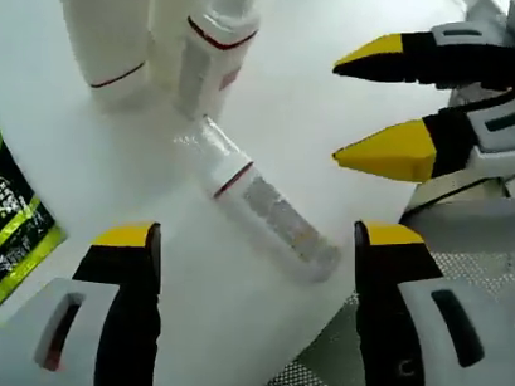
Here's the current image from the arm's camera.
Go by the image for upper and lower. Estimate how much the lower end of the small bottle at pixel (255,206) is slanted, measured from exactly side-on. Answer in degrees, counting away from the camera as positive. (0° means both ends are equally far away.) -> 4
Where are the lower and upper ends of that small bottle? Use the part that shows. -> (324,280) and (190,127)
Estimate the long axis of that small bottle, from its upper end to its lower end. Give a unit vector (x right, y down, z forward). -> x=0.65, y=0.76, z=0.03
